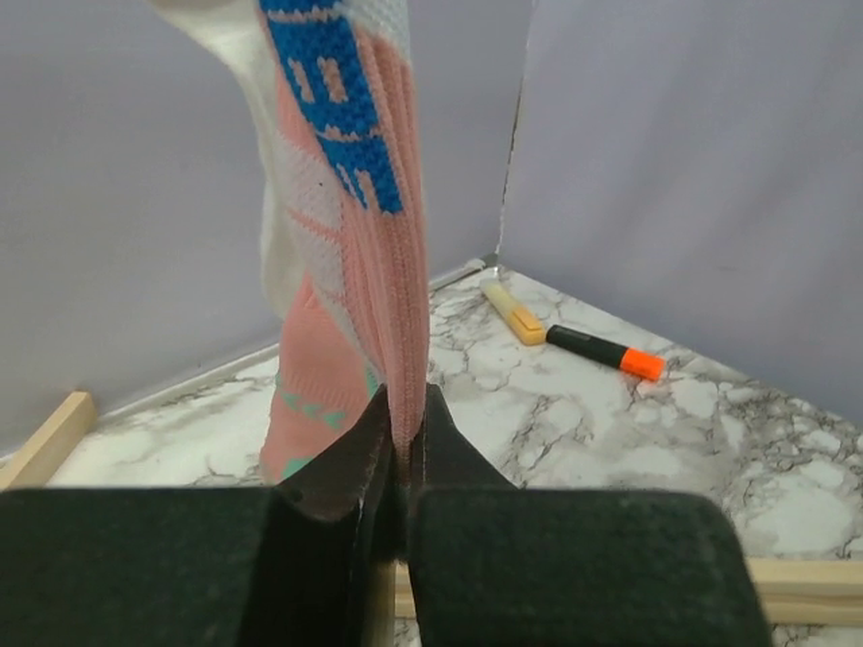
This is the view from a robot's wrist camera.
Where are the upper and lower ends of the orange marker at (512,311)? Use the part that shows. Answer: (483,279) and (540,344)
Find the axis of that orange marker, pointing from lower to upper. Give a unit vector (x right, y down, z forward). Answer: (-0.30, -0.50, 0.81)
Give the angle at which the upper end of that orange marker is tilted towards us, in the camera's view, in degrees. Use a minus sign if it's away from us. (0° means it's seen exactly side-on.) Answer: -51
